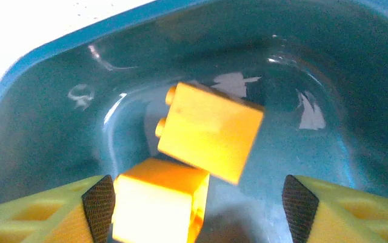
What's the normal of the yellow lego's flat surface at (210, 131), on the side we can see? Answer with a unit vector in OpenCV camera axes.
[-0.30, 0.14, -0.94]
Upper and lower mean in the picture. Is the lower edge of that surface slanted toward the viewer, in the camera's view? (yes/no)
No
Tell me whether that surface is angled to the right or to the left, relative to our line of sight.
Left
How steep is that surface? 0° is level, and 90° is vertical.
2 degrees
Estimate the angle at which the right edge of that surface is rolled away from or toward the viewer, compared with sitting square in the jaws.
Toward by 16 degrees
